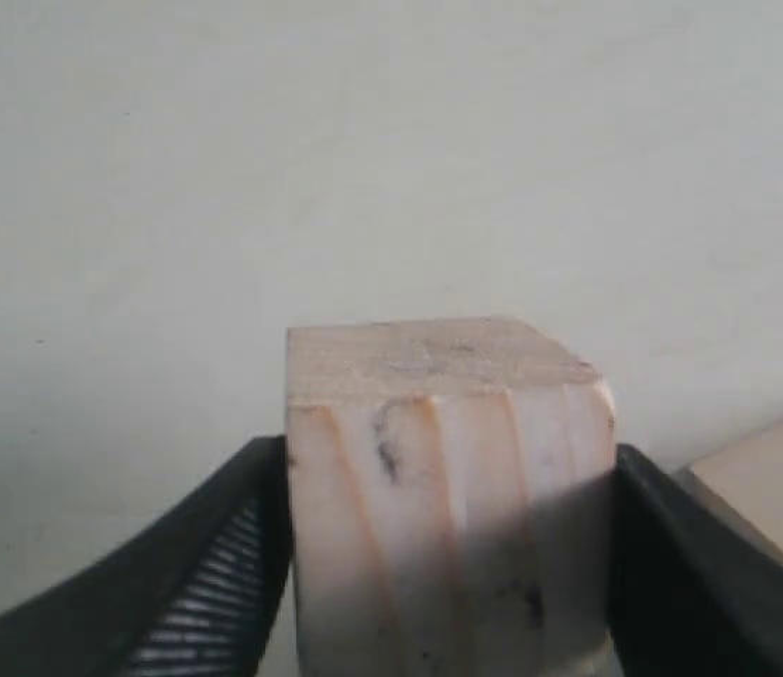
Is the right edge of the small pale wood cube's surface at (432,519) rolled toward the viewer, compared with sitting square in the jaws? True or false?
false
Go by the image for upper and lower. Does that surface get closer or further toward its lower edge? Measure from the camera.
further
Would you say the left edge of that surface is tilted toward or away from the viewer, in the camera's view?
toward
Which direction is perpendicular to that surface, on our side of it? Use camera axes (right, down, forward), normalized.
[0.12, 0.19, -0.98]
